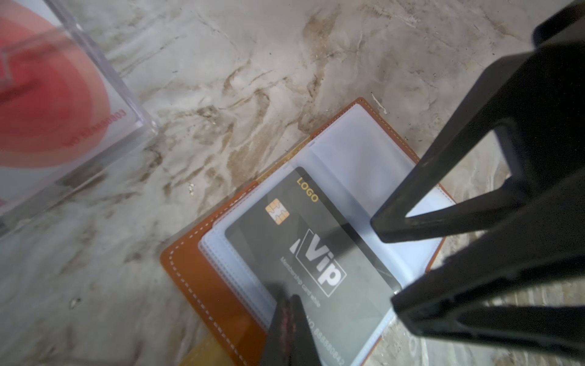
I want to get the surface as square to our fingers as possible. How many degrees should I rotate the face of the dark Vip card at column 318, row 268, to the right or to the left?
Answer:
turn it left by 15°
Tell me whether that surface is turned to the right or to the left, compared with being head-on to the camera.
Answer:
right
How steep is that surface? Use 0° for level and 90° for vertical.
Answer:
2°
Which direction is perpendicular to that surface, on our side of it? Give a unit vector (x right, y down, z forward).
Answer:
[0.22, -0.30, -0.93]
